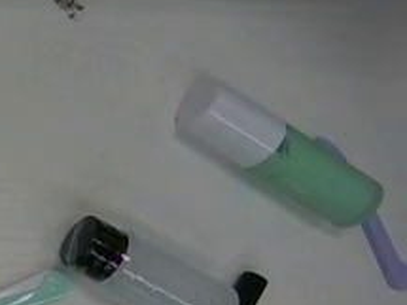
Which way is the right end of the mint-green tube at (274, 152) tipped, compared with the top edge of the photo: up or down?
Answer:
Down
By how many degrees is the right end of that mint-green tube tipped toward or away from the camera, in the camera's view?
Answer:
Away by 31°
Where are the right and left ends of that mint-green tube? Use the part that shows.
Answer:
(373, 215) and (185, 94)
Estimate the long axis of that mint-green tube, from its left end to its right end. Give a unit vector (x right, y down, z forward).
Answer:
[0.72, 0.52, 0.46]
